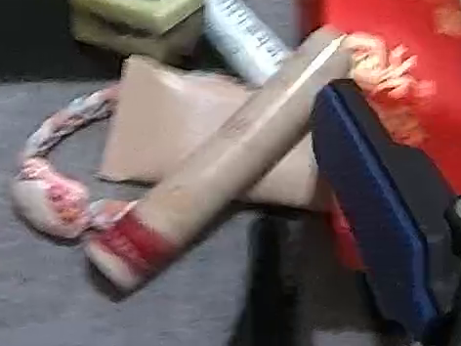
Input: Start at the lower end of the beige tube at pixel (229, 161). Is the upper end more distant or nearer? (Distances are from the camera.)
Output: More distant
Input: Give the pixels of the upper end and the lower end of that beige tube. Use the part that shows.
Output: (344, 36) and (106, 278)
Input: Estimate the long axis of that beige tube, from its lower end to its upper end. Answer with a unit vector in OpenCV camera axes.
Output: [0.68, -0.71, 0.16]
